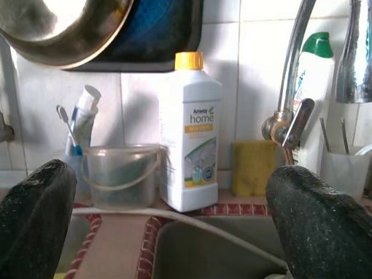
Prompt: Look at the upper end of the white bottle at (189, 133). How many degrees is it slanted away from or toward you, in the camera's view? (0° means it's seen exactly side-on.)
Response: 8° toward

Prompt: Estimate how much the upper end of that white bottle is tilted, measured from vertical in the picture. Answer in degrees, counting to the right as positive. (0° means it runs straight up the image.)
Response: 1

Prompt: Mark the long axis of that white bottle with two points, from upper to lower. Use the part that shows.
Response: (191, 52) and (187, 211)

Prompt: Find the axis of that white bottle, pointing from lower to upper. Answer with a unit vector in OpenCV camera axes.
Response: (0.01, -0.99, -0.15)

